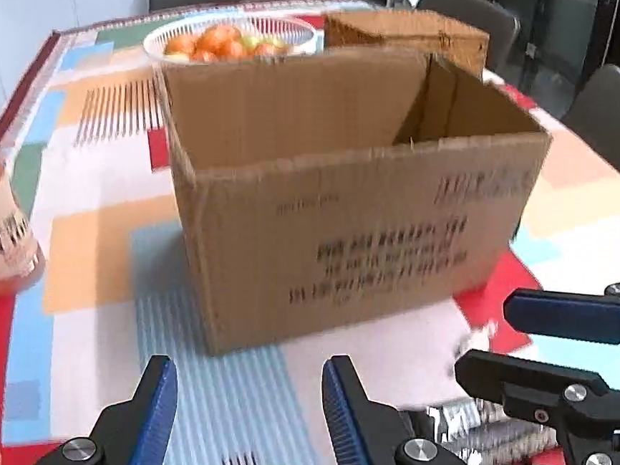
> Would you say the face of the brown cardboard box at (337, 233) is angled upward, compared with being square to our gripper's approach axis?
no
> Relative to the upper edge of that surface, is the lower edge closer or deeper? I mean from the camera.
deeper
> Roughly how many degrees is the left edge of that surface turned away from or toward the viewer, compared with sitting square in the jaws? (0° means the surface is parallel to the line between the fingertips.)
13 degrees toward
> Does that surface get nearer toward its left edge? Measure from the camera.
yes
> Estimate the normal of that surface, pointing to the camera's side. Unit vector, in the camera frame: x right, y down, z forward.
[0.32, 0.67, -0.67]
